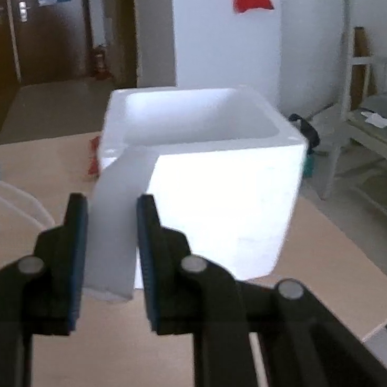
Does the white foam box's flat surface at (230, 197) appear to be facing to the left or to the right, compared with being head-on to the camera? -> right
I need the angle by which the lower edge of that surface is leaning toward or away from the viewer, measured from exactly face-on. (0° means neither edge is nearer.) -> 37 degrees away
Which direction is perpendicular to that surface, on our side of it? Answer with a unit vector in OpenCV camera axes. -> [0.15, 0.58, -0.80]
